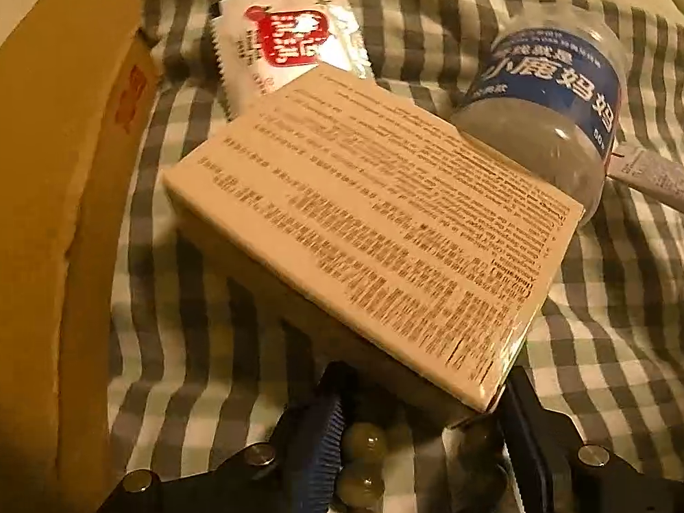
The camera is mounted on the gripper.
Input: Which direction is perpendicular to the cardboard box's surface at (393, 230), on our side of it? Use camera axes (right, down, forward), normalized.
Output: (0.05, -0.51, -0.86)
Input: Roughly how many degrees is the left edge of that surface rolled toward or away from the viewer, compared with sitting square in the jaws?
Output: Toward by 12°
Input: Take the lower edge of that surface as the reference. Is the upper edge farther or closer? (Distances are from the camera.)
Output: Farther
